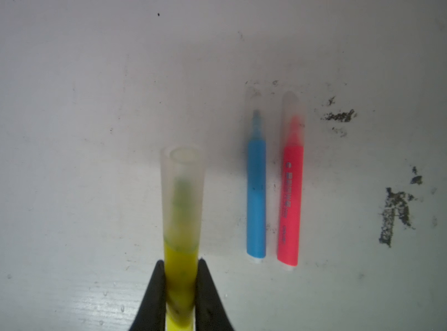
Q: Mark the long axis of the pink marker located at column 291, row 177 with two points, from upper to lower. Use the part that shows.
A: column 295, row 90 and column 288, row 265
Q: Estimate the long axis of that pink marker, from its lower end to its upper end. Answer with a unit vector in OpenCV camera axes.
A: (0.07, -0.99, 0.10)
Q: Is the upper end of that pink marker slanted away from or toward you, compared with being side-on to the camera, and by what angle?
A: 4° away.
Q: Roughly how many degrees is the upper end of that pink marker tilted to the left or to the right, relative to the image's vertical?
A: 2° right.
